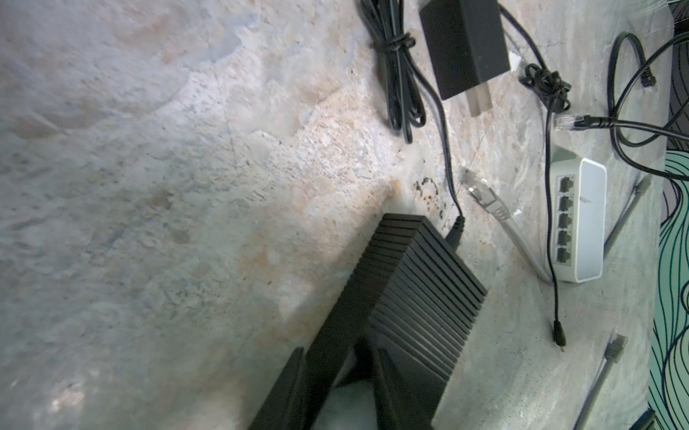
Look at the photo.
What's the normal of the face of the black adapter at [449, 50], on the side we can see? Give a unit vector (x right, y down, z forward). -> x=-0.76, y=0.46, z=-0.46
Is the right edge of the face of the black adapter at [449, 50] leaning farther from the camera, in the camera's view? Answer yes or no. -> no
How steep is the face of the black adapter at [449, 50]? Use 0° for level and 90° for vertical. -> 89 degrees
